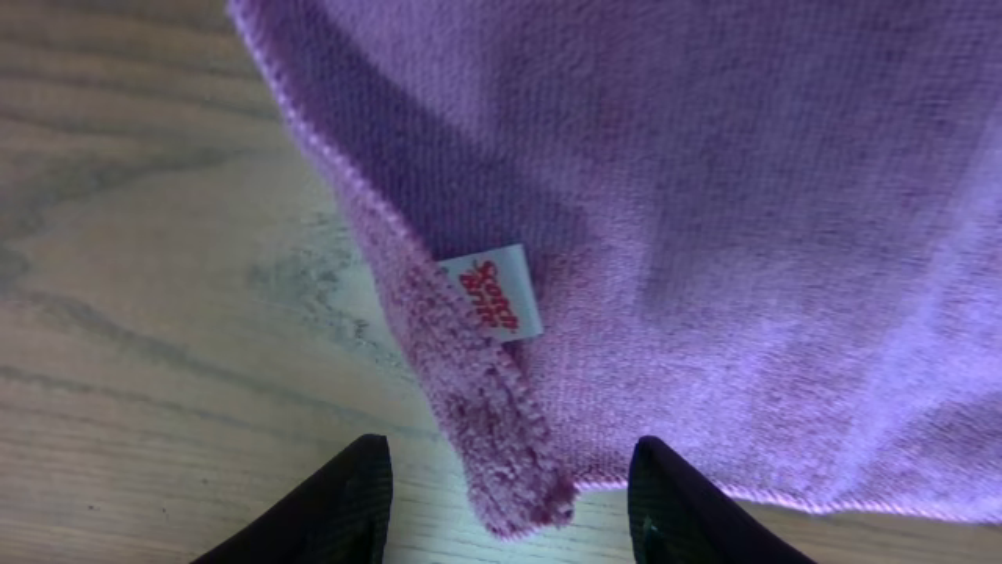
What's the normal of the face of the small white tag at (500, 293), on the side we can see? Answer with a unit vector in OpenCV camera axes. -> (-0.04, 0.41, -0.91)
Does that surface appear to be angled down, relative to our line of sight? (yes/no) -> yes
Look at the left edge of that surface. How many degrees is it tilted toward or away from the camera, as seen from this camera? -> 2 degrees away
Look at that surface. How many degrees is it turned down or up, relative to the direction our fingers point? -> 2 degrees up
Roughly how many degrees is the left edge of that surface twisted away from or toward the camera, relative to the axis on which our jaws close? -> 1 degree away
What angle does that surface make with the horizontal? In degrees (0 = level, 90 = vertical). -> 6 degrees
